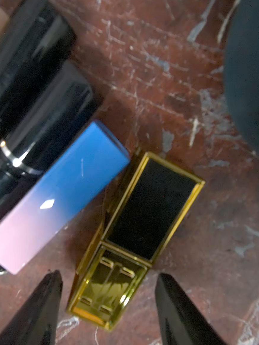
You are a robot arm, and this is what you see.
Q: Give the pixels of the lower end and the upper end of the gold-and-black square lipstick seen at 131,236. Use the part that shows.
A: 83,325 and 172,161
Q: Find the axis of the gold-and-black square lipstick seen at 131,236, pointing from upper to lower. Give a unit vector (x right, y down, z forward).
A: x=-0.45, y=0.86, z=0.24
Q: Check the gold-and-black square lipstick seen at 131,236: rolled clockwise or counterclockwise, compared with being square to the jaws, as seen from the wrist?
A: Clockwise
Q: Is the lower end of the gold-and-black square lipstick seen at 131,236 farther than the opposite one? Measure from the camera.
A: Yes
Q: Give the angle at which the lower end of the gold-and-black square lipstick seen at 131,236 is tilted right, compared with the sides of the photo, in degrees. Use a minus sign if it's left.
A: -28
